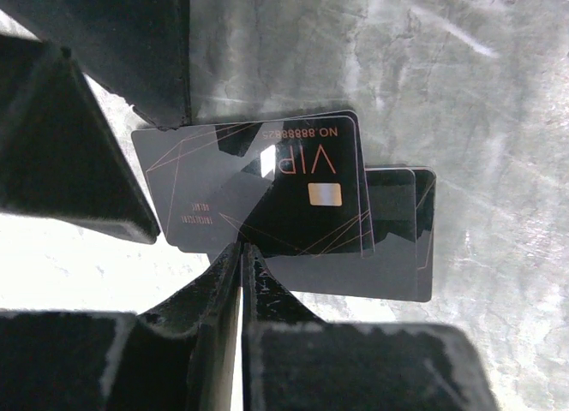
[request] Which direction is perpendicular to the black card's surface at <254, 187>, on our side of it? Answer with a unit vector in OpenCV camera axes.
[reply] x=-0.28, y=0.48, z=-0.83
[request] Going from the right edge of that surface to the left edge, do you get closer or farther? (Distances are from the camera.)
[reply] farther
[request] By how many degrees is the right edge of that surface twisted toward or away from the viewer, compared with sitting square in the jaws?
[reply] toward by 20 degrees
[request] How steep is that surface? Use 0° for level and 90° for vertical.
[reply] 1 degree
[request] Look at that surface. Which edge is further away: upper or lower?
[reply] lower
